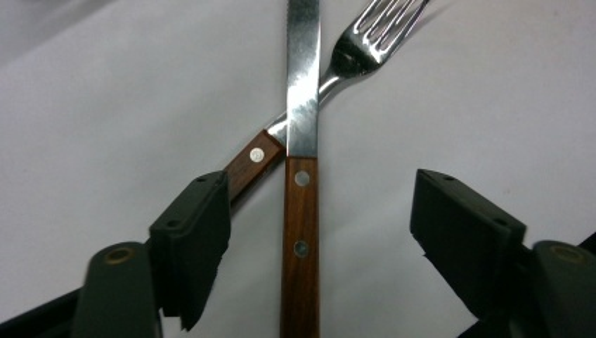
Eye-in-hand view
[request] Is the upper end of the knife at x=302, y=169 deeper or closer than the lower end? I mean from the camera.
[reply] deeper
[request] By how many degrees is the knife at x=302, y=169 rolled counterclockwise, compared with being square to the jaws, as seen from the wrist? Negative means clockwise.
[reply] -1
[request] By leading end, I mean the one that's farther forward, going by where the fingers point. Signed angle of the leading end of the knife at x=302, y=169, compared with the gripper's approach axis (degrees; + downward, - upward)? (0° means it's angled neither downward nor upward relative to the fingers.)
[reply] -62
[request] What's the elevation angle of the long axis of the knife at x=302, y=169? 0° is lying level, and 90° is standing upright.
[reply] 3°
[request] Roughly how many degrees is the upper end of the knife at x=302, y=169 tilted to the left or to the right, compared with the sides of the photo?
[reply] 1° right
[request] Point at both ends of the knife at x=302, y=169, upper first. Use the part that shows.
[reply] x=304, y=0 and x=299, y=337
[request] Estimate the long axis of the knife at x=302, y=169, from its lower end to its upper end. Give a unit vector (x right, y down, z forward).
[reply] (0.01, -0.98, 0.19)
